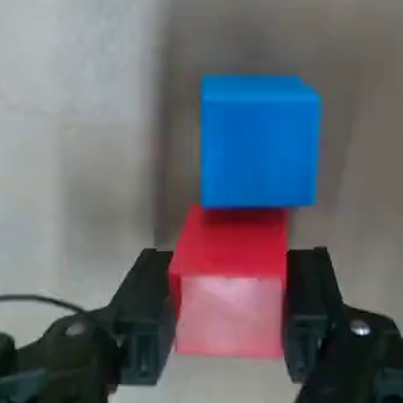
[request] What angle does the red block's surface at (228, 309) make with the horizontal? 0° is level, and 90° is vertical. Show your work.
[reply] Normal (right, down, forward): x=-0.14, y=0.38, z=-0.92
Up: x=0.00, y=0.41, z=-0.91
Result: 9°
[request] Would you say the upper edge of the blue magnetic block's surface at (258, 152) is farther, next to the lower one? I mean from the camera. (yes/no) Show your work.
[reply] Normal (right, down, forward): x=-0.03, y=0.41, z=-0.91
Result: No
